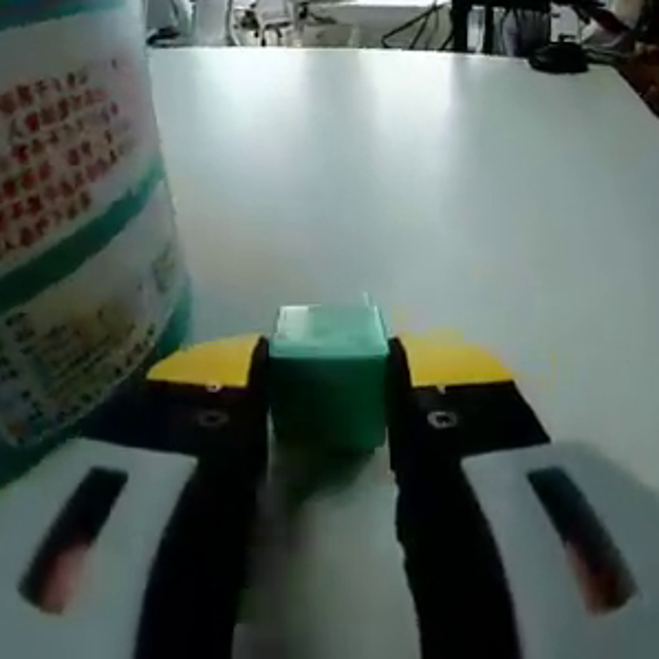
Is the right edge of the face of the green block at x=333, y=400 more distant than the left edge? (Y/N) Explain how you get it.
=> Normal (right, down, forward): x=-0.13, y=0.43, z=-0.89
Result: N
